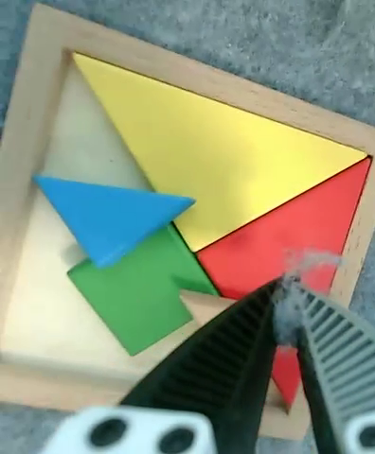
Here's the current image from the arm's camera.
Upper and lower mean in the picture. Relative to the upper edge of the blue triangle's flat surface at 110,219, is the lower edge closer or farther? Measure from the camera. Closer.
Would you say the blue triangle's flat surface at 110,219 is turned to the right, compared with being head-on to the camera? No.
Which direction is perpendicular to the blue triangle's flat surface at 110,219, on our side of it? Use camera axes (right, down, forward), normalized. x=-0.08, y=-0.19, z=-0.98
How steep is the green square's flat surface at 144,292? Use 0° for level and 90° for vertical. 1°.
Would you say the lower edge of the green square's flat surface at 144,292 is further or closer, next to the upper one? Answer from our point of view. Further.
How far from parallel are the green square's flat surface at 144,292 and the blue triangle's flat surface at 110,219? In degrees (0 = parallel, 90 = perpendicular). 21°.
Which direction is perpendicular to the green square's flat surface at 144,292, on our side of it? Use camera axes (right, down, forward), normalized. x=-0.03, y=0.17, z=-0.99
